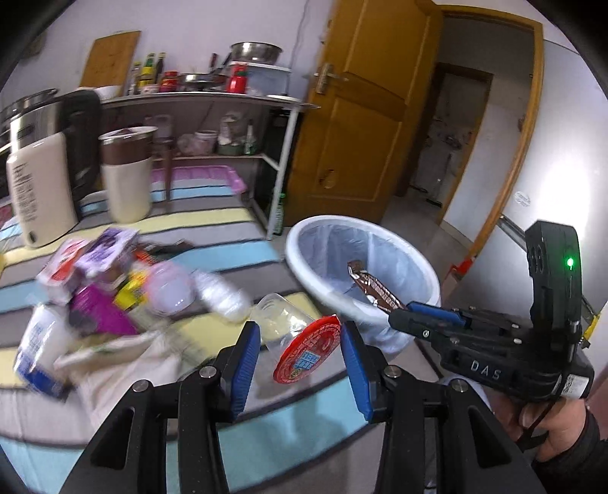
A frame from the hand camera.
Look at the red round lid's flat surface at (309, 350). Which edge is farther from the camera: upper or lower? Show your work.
Normal (right, down, forward): x=0.62, y=0.41, z=-0.66
Result: the lower edge
